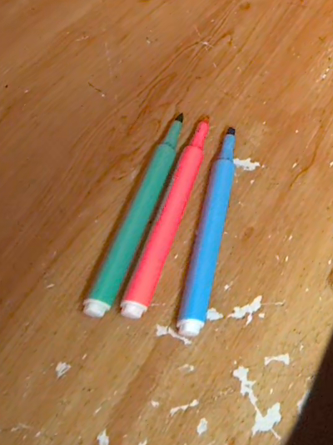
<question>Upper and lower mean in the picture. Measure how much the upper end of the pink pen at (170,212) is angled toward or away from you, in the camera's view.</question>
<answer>away from me by 19 degrees</answer>
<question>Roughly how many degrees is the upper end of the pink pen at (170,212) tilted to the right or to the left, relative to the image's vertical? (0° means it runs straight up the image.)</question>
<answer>to the right by 21 degrees</answer>
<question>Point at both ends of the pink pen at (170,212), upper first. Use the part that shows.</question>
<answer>(205,119) and (130,319)</answer>
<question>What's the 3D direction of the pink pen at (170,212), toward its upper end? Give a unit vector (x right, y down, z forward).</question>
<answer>x=0.29, y=-0.91, z=0.30</answer>
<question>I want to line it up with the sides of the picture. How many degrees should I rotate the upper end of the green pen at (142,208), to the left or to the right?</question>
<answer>turn it to the left by 23 degrees</answer>
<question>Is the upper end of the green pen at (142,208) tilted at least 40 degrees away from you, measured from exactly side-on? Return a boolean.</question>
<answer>false</answer>
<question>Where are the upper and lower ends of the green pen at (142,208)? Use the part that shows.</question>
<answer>(182,115) and (94,318)</answer>
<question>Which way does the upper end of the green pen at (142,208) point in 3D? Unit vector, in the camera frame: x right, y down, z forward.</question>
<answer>x=0.32, y=-0.91, z=0.27</answer>
